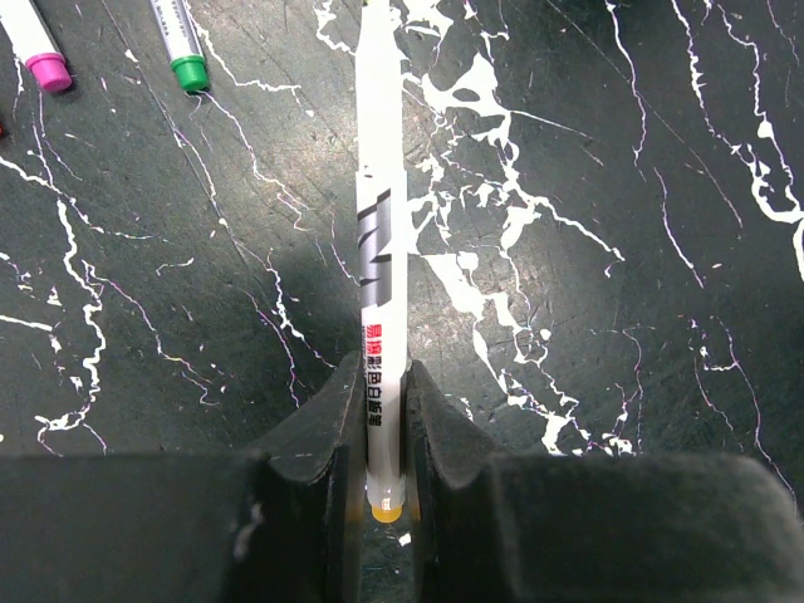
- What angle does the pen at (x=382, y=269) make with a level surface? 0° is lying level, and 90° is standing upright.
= 18°
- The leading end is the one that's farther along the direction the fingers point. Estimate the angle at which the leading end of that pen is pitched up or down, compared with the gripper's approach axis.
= 66° up
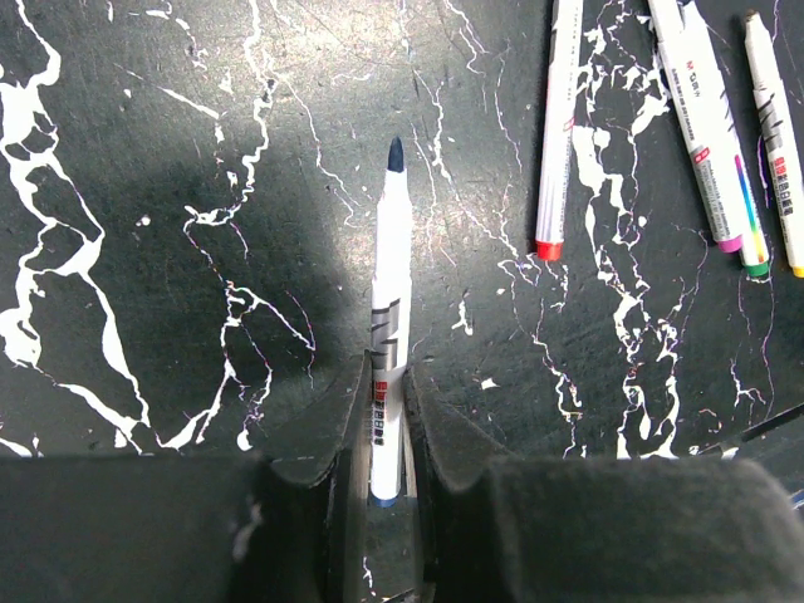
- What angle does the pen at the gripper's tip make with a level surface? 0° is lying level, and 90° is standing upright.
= 17°
